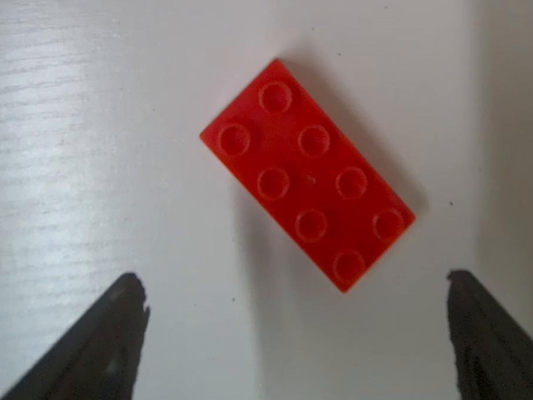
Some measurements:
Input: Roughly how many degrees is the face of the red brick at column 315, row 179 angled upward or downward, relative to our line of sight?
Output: downward by 14 deg
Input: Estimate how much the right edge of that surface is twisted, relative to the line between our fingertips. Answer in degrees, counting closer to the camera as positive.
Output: -7
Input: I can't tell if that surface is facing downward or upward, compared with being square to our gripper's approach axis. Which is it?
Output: upward
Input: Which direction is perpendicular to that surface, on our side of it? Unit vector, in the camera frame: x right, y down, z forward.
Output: x=0.07, y=0.28, z=-0.96
